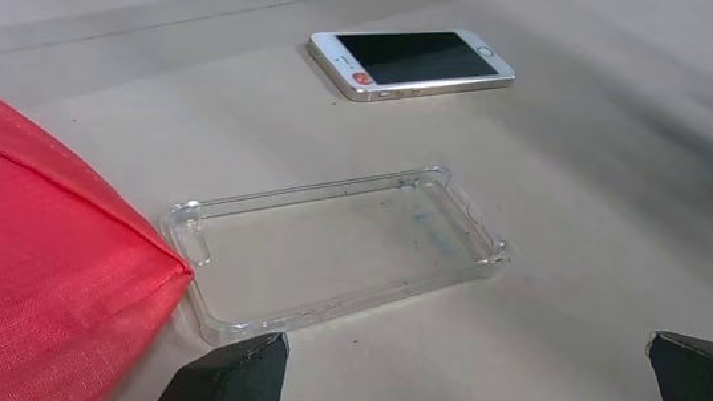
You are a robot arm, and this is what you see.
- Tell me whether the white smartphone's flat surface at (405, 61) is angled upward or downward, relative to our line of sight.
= up
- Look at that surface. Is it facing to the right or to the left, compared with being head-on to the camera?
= right
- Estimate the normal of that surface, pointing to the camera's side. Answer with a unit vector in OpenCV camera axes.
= x=0.16, y=-0.75, z=-0.64
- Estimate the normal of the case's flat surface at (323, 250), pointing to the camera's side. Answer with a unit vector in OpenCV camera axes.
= x=0.19, y=-0.75, z=-0.63
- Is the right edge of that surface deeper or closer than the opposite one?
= deeper
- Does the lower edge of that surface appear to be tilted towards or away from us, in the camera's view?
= towards
